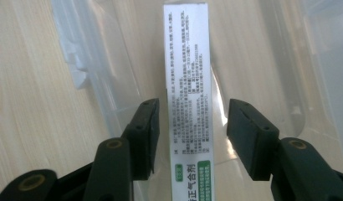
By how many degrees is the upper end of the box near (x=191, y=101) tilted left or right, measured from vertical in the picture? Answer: left by 3°
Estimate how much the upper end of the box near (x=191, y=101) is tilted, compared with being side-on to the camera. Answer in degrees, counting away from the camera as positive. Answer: -6
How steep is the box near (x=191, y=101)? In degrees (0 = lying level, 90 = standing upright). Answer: 0°
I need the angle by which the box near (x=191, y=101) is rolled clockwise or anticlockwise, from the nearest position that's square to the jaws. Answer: anticlockwise by 4°
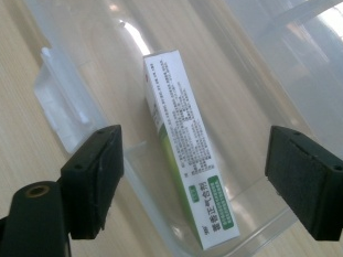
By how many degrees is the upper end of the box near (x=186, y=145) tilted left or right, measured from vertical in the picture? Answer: left by 19°
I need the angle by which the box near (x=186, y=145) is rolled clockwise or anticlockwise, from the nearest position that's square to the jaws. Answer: anticlockwise by 21°
